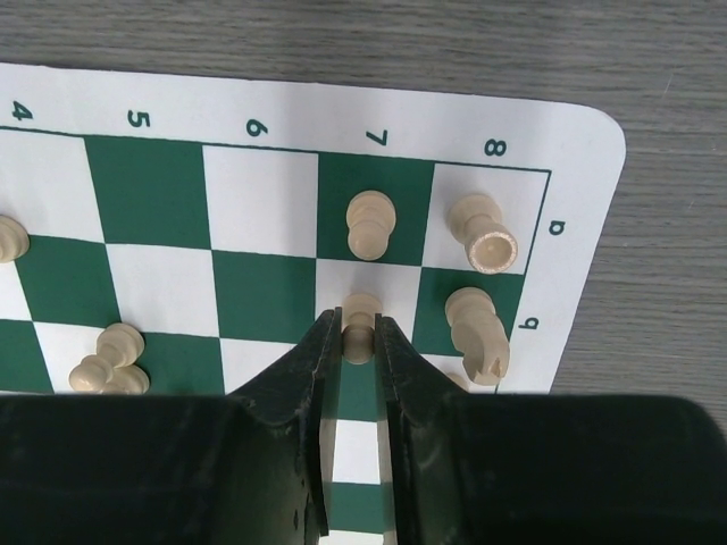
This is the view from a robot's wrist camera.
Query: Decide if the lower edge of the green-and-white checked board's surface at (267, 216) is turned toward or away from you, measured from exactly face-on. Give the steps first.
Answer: Normal (right, down, forward): (-0.03, 0.43, -0.90)
Result: Away from me.
